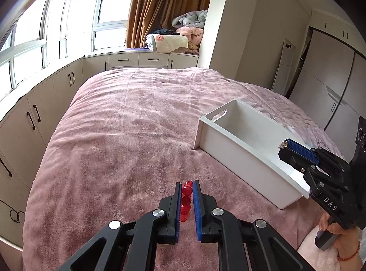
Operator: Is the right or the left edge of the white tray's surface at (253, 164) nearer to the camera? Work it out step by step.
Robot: Normal (right, down, forward): x=-0.71, y=0.50, z=-0.50
Result: Right
